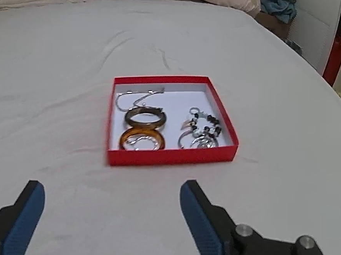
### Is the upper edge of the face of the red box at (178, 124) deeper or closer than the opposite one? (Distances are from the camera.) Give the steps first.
Normal (right, down, forward): x=0.07, y=-0.73, z=-0.68
Result: deeper

